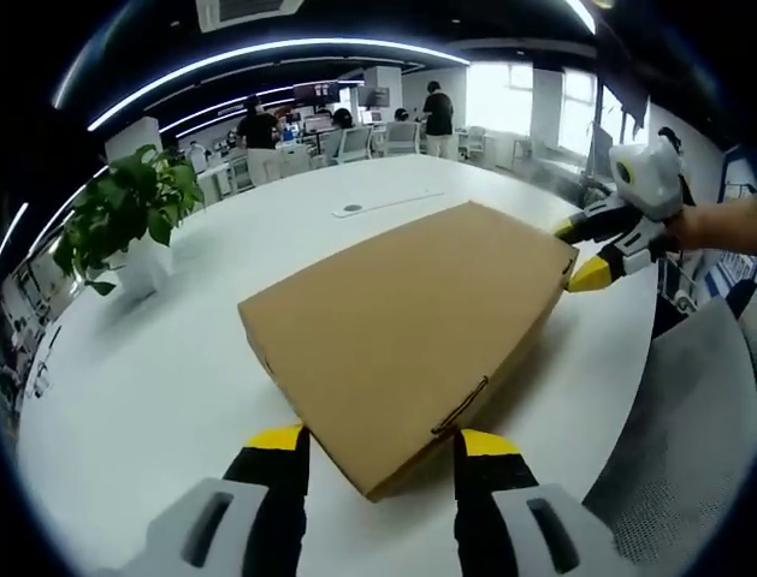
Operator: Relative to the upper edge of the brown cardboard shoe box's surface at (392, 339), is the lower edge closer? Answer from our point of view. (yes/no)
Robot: Yes
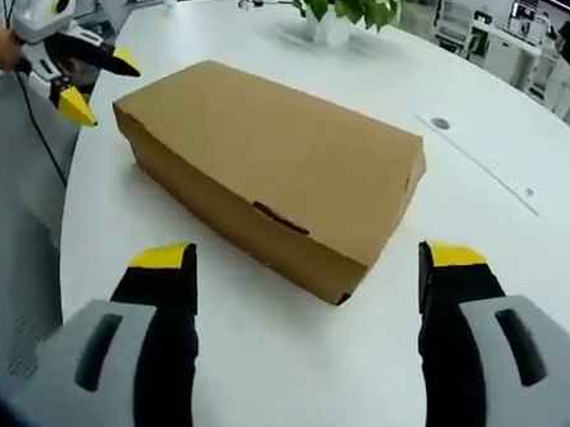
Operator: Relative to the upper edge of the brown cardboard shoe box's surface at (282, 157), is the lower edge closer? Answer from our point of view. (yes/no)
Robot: Yes
